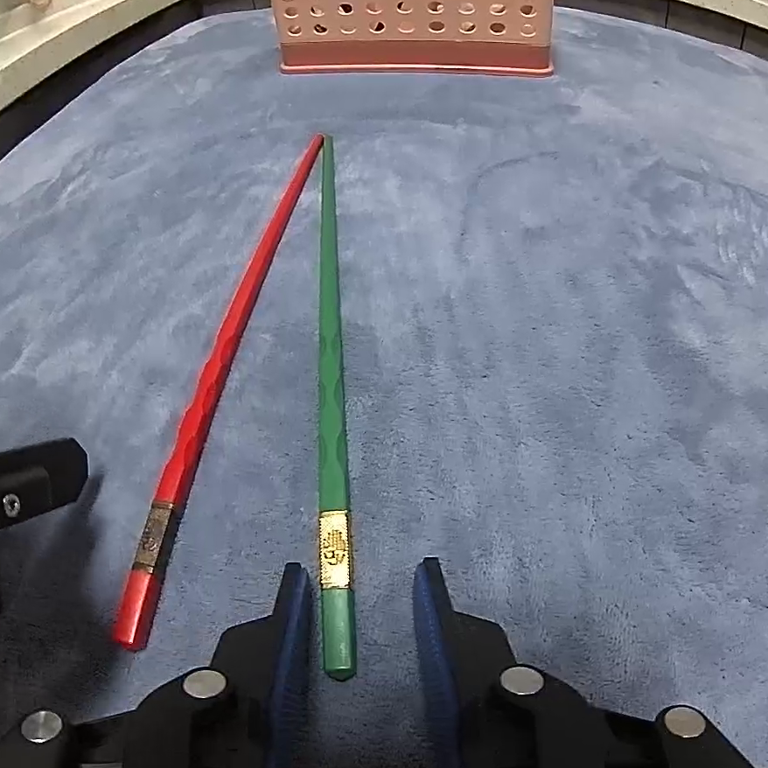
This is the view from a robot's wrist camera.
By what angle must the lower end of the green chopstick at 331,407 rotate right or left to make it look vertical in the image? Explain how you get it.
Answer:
Ends: lower 339,680; upper 328,136
Result: turn it left by 1°
